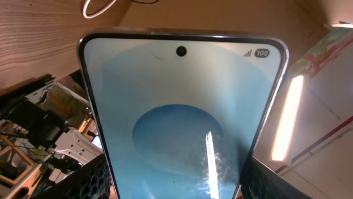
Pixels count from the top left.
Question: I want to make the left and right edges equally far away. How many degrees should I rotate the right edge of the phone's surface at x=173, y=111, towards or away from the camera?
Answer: turn it 3 degrees away from the camera

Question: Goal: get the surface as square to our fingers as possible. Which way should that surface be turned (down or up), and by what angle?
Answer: turn it 3 degrees up

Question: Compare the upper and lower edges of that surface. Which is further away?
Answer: the lower edge

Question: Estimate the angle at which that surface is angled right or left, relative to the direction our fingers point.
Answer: 1 degree left

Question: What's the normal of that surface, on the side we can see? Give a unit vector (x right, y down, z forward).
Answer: [-0.03, 0.49, -0.87]

